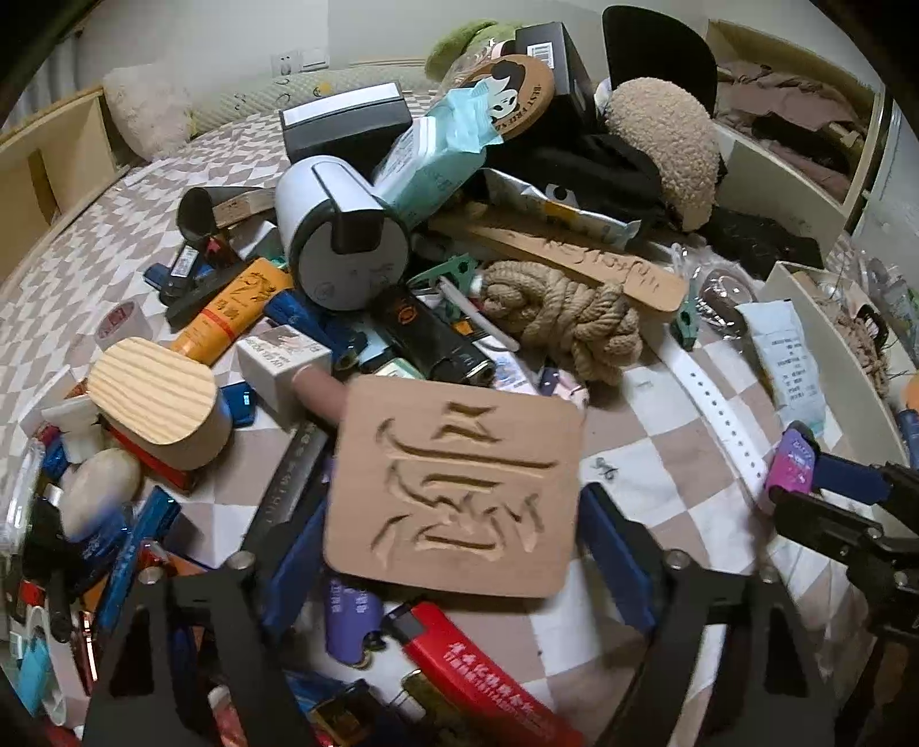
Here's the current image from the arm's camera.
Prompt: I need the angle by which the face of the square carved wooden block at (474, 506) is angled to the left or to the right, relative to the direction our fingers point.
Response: right by 1 deg

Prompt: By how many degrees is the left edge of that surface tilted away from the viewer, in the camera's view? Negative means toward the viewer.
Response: -5

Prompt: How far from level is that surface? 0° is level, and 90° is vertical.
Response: 22 deg

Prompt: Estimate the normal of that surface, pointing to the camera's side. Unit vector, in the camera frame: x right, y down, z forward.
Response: (0.04, -0.30, -0.95)

